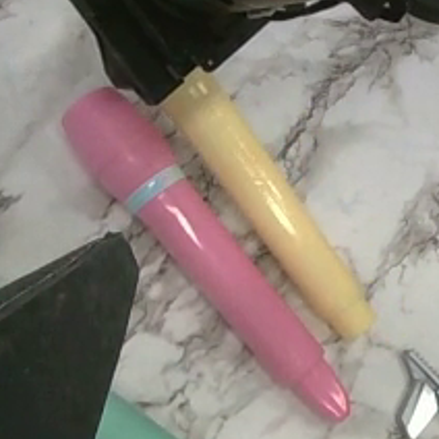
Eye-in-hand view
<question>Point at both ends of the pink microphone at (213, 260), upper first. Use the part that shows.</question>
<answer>(78, 99) and (344, 417)</answer>
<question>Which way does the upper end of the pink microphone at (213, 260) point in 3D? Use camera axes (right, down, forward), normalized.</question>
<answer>[-0.63, -0.77, 0.02]</answer>
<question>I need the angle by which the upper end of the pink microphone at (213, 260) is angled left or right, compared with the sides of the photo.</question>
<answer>Left by 40 degrees</answer>
